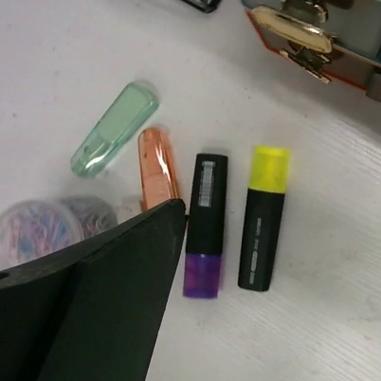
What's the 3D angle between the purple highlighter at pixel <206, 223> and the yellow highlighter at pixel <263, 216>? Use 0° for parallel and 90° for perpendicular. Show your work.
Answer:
Ends: upper <213, 154>; lower <198, 297>
Axis, lower to upper (right, down, forward): (0.09, -0.99, -0.03)
Other ends: upper <273, 147>; lower <253, 290>
Other axis, lower to upper: (0.12, -0.98, -0.13)
Result: 6 degrees
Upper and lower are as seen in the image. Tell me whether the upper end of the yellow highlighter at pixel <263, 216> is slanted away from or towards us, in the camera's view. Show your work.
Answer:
Ends: upper <273, 147>; lower <253, 290>
Axis, lower to upper (right, down, forward): (0.12, -0.98, -0.13)
Result: towards us
